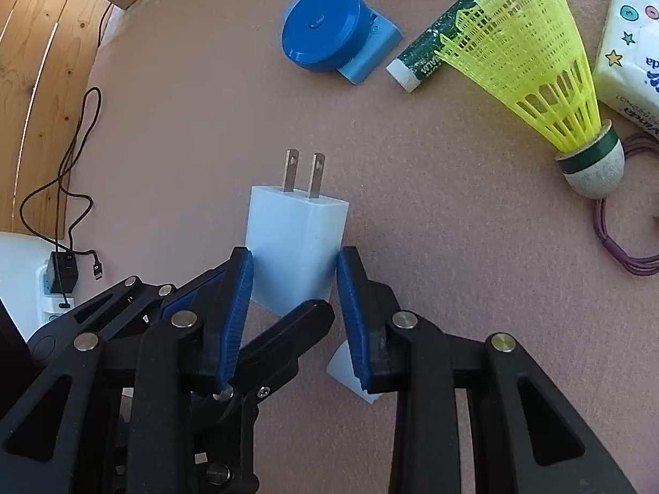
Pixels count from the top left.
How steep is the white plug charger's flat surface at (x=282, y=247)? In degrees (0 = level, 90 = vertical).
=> 6°
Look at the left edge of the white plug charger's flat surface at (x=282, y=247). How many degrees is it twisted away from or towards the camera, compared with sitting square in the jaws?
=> away by 37°
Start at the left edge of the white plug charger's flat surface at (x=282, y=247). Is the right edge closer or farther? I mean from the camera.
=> closer
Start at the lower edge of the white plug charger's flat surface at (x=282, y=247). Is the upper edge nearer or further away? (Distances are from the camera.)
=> nearer
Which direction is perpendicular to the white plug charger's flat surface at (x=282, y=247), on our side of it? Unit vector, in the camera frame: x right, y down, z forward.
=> x=-0.51, y=0.13, z=-0.85
